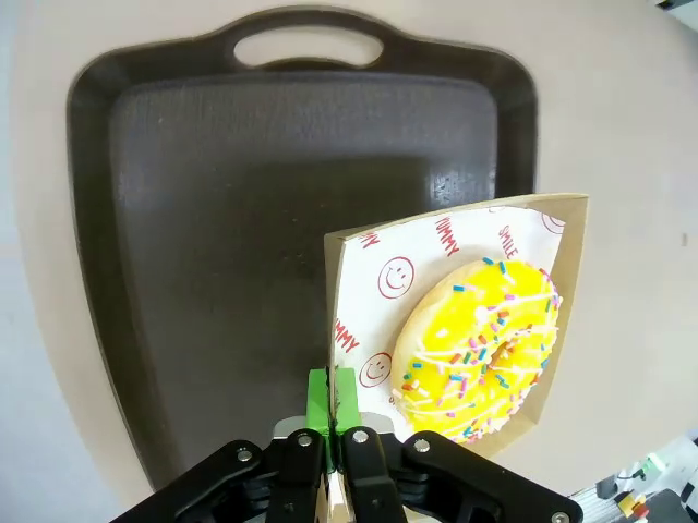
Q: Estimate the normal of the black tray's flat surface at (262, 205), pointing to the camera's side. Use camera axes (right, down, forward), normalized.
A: (0.17, 0.28, -0.95)
